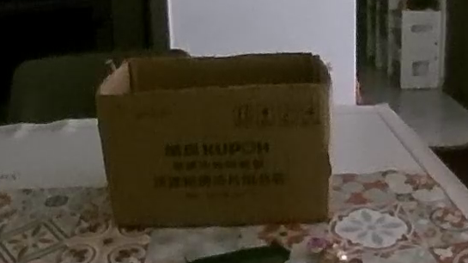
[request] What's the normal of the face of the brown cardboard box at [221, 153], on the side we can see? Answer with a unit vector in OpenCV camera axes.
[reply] (-0.05, 0.37, -0.93)
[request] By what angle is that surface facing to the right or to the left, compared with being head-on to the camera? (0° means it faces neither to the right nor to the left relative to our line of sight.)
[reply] left by 5 degrees
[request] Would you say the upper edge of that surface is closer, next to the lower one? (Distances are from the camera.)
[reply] yes
